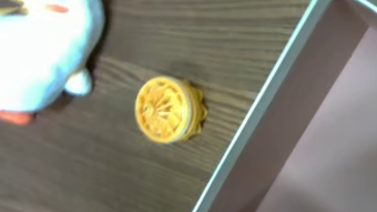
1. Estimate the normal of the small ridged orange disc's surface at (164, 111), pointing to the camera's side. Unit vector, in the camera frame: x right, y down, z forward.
[-0.63, -0.03, -0.78]
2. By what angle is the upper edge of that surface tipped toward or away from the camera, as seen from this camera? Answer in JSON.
{"direction": "away", "degrees": 1}
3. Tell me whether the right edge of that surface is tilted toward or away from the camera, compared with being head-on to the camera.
toward
